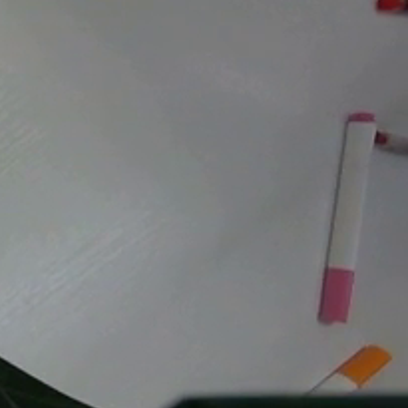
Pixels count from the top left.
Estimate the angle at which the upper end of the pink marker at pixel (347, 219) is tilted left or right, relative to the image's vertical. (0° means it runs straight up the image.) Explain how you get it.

Ends: upper (362, 113); lower (332, 324)
Result: 8 degrees right

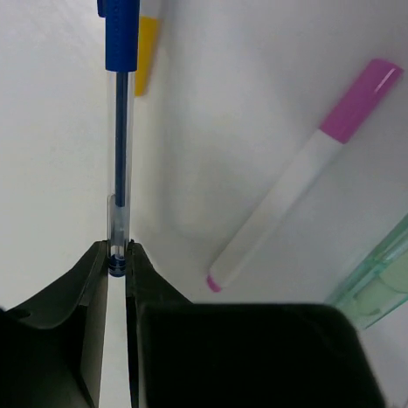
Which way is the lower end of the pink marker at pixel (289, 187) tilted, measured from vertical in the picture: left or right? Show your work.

Ends: lower (209, 288); upper (389, 61)
Result: left

